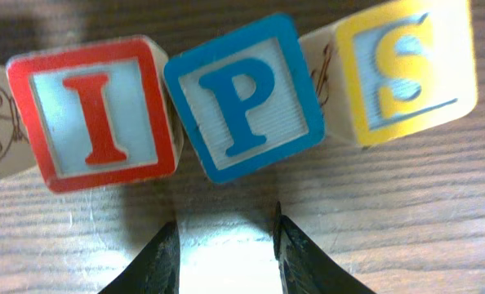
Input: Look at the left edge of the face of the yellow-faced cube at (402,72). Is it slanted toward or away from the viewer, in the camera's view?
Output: toward
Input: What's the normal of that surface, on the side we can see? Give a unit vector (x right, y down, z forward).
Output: [0.14, 0.23, -0.96]
